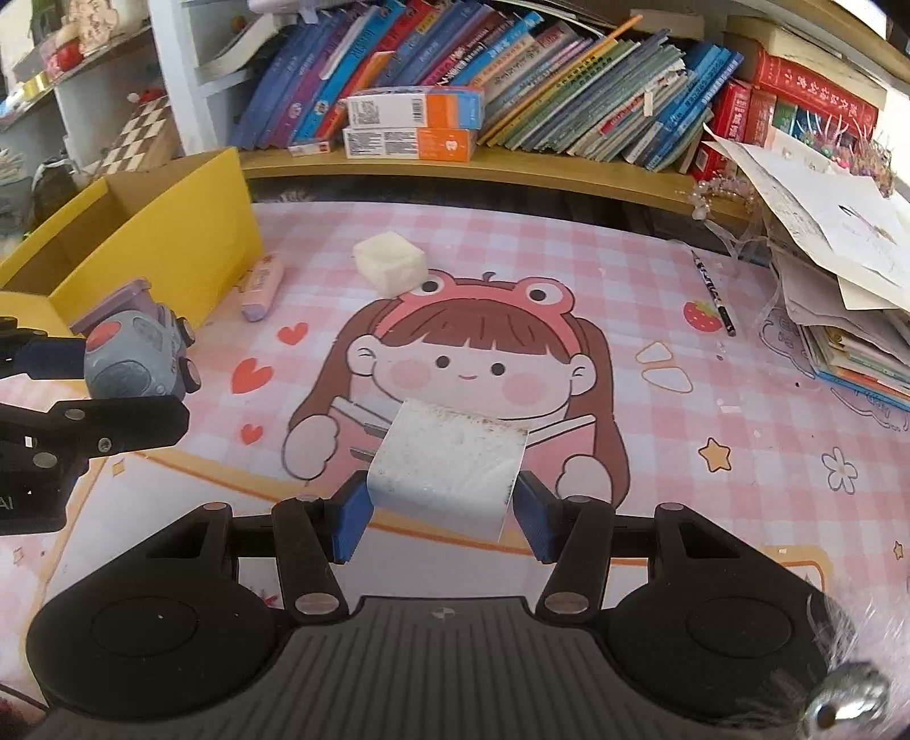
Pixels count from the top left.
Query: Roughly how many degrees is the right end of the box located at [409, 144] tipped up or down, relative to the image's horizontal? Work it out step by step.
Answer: Ends: right [475, 147]; left [343, 144]
Result: 1 degree down
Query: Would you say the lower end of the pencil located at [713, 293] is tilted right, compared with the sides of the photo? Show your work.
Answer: Ends: lower [733, 337]; upper [692, 250]
Result: yep
